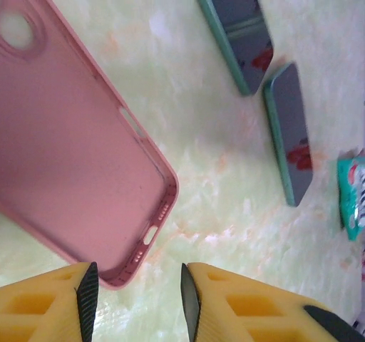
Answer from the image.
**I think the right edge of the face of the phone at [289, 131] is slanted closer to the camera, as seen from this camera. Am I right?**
No

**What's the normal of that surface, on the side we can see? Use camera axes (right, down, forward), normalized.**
x=0.76, y=0.05, z=-0.64

